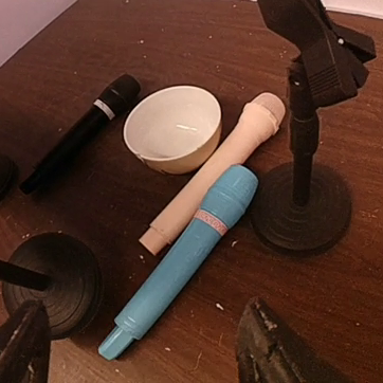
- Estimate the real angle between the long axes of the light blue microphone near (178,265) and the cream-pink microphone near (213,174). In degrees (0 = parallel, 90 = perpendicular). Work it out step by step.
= Ends: upper (248,169); lower (102,356)
Axis, lower to upper (right, down, forward): [0.59, -0.78, 0.21]
Other ends: upper (278,97); lower (145,247)
Other axis, lower to upper: [0.66, -0.72, 0.20]
Result: 5 degrees
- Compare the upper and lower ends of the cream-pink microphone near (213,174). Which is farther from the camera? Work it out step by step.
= Ends: lower (145,247); upper (278,97)
Axis, upper to lower (right, down, forward): [-0.66, 0.72, -0.20]
Result: Upper
